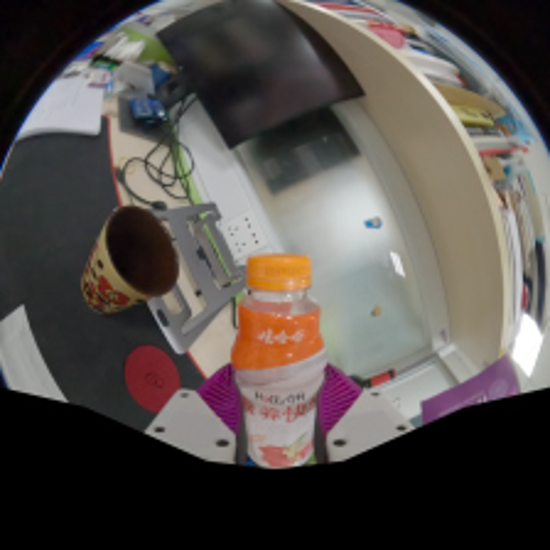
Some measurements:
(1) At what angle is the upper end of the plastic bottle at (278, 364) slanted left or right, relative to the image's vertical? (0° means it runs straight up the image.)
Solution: left by 1°
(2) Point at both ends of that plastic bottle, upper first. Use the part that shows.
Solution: (276, 256) and (280, 467)
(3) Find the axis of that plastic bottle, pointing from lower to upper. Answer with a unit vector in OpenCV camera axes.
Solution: [-0.02, -1.00, 0.08]
